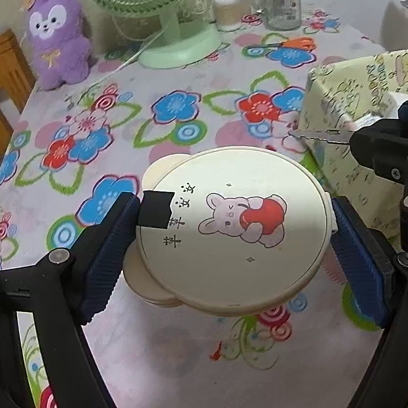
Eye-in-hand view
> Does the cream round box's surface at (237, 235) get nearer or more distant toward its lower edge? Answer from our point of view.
nearer
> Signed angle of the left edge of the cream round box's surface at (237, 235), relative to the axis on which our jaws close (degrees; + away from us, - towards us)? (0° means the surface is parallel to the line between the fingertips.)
5
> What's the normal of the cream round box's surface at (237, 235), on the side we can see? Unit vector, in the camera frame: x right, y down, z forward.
x=-0.14, y=-0.52, z=-0.84
